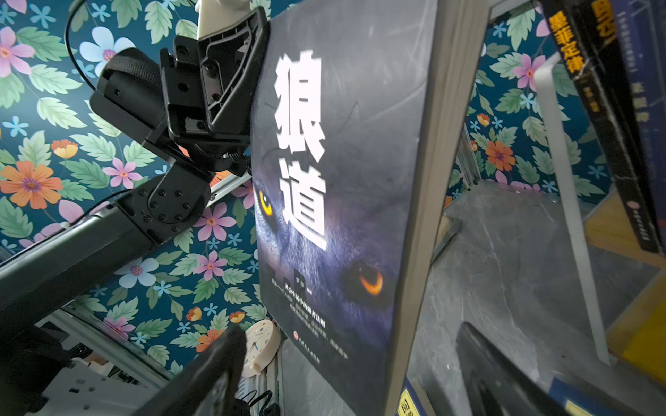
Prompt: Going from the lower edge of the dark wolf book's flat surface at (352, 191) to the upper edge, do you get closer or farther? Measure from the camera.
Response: Closer.

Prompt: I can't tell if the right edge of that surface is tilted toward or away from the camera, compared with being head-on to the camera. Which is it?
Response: Toward.

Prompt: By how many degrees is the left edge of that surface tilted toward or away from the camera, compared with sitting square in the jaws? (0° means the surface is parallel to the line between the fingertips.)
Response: Away by 47 degrees.

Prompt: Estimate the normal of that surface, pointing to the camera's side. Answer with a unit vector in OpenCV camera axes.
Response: x=-0.76, y=0.21, z=-0.61

